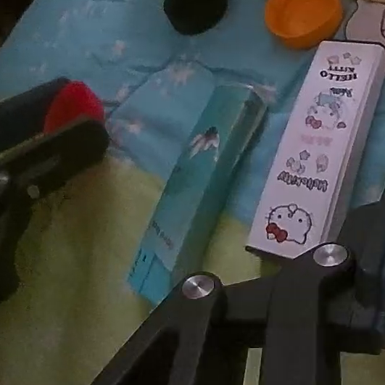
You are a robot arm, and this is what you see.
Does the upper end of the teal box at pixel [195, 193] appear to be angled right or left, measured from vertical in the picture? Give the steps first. Ends: upper [248, 87]; lower [151, 302]
Result: right
